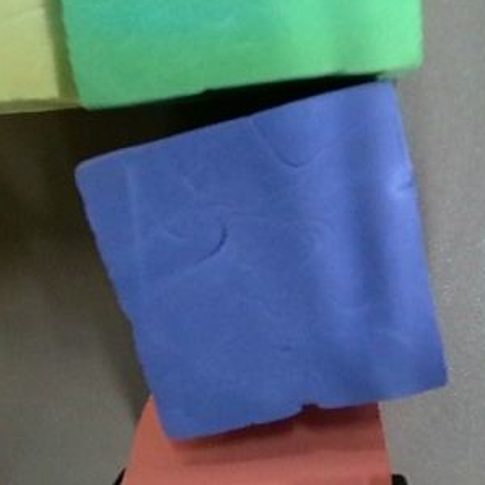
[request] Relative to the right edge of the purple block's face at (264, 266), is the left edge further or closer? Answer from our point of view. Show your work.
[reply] Normal (right, down, forward): (-0.17, 0.23, -0.96)
Result: further
